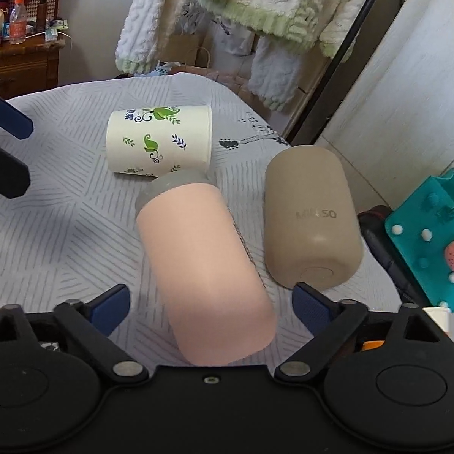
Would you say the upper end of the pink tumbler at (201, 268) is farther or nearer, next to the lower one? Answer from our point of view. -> Farther
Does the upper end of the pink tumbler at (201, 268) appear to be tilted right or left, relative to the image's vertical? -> Left
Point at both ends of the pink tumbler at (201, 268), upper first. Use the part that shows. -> (170, 173) and (233, 362)
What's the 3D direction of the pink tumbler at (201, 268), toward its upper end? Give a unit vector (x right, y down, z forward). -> [-0.33, -0.89, 0.32]
